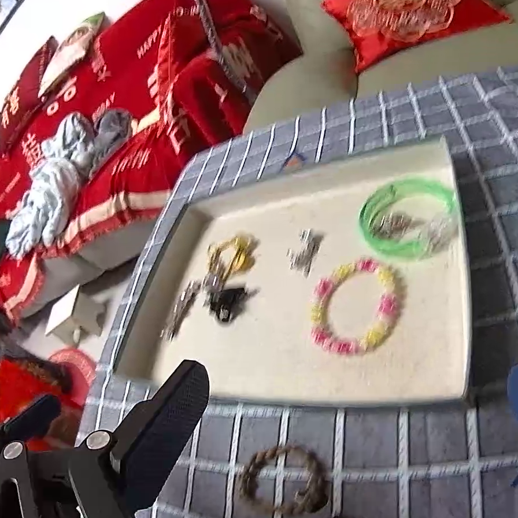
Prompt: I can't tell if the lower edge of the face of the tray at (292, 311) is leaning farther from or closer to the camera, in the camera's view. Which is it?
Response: Closer

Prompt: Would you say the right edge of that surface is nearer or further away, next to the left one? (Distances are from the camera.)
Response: Nearer

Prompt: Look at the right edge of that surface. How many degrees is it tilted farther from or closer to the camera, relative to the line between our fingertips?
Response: Closer by 20 deg

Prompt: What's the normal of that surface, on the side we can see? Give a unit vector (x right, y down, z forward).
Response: x=-0.53, y=-0.58, z=-0.62

